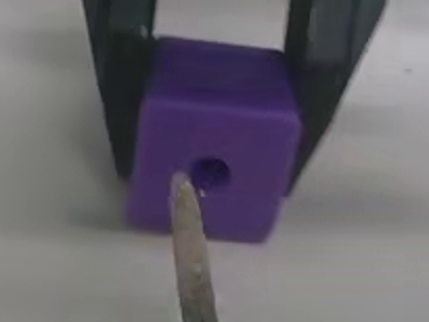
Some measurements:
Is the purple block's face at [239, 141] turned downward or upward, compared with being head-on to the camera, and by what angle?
Down by 29 deg.
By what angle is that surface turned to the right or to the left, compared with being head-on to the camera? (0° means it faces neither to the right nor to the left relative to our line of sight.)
Right by 2 deg.
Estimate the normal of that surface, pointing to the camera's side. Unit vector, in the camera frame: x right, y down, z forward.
x=0.01, y=0.51, z=-0.86
